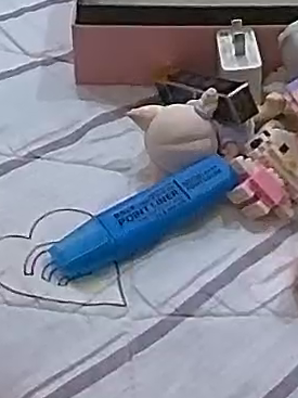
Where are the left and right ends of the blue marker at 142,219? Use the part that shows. 51,268 and 230,166
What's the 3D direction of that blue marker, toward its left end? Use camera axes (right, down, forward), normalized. (-0.81, 0.48, -0.33)
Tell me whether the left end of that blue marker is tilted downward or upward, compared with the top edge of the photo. Downward
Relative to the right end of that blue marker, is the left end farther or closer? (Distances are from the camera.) Closer
